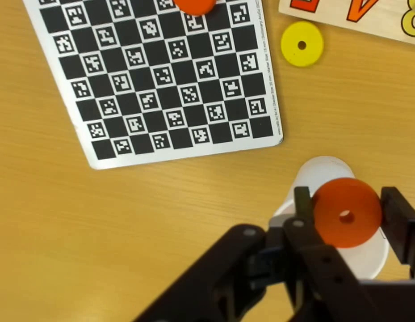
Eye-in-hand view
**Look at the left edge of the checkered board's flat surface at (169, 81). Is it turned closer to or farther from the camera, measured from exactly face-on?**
farther

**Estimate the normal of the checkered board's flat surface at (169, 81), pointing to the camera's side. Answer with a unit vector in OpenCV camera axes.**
[-0.26, 0.36, -0.90]

